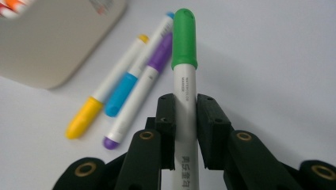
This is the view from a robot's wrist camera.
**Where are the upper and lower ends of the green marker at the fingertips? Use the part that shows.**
(182,9) and (188,189)

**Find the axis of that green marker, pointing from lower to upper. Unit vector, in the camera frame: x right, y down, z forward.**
x=0.00, y=-0.95, z=0.31

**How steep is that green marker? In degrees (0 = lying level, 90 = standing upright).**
2 degrees

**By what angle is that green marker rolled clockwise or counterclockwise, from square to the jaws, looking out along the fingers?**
0 degrees

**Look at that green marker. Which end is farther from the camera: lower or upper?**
the upper end

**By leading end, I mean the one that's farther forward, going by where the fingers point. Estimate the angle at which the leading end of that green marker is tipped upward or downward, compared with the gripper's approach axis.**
54 degrees upward

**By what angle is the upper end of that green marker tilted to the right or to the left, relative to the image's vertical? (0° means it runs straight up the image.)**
2 degrees to the left

